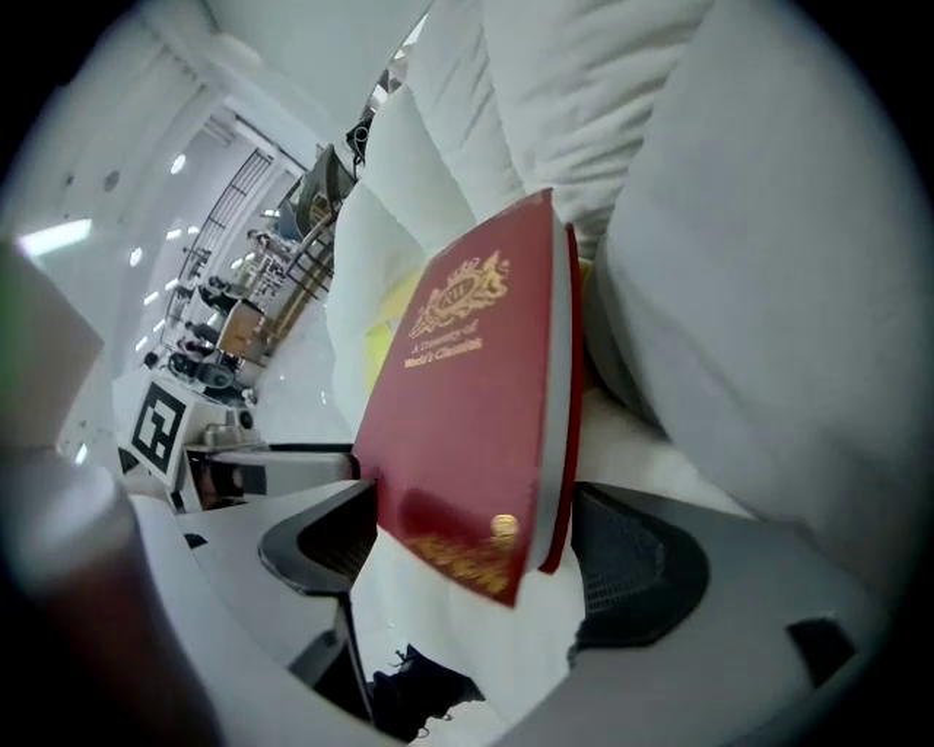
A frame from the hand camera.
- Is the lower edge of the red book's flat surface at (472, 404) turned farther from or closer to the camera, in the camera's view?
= closer to the camera
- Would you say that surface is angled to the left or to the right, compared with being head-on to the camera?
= to the left
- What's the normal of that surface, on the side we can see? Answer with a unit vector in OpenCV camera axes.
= x=-0.66, y=-0.39, z=-0.64
